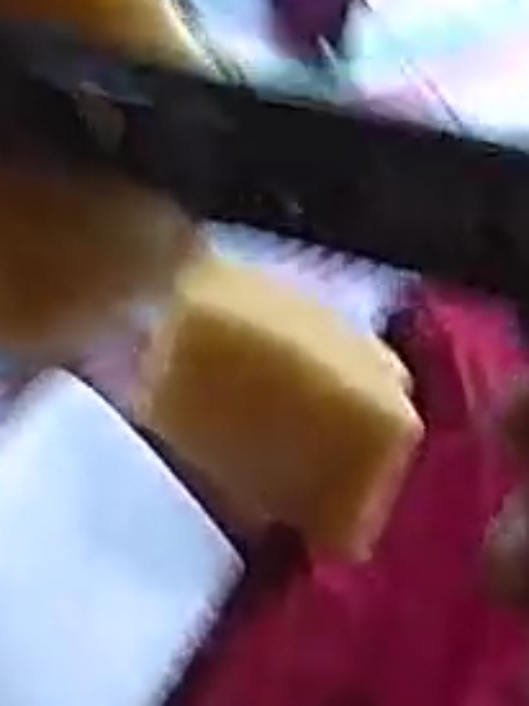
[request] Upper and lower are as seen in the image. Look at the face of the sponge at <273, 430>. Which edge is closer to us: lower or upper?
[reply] upper
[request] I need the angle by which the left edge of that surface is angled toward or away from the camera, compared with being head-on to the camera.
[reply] away by 7 degrees
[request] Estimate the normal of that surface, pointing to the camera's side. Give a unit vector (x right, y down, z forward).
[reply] (-0.13, 0.18, -0.97)
